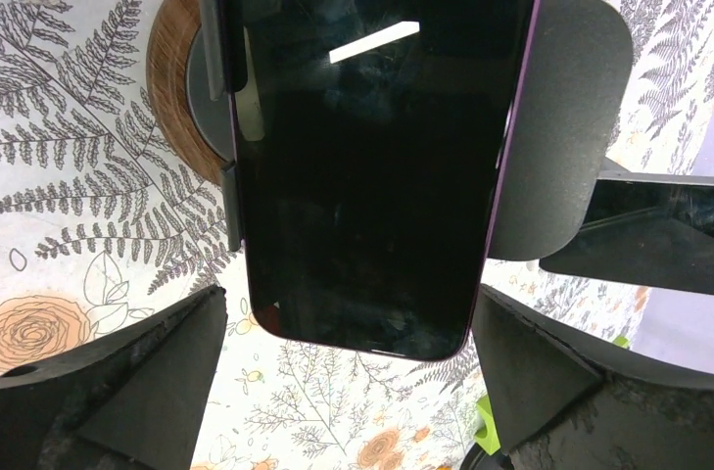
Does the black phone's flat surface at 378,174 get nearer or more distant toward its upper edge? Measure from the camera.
nearer
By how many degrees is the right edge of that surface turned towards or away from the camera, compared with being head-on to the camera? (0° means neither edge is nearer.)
towards the camera by 7°
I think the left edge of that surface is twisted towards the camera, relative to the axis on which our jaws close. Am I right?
no
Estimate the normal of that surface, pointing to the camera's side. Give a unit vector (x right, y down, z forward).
(-0.16, 0.46, -0.87)
